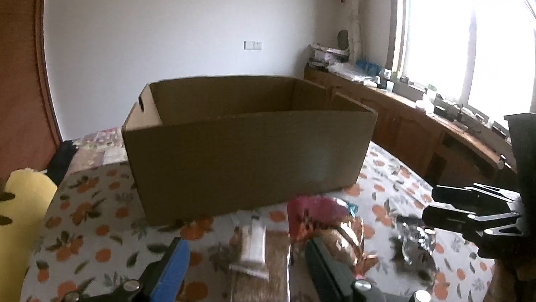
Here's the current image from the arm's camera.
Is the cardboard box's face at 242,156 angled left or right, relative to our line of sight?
right

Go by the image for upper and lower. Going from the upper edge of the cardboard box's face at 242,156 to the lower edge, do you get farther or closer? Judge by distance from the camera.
farther

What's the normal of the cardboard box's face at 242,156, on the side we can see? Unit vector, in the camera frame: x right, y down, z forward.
(0.39, 0.50, -0.77)

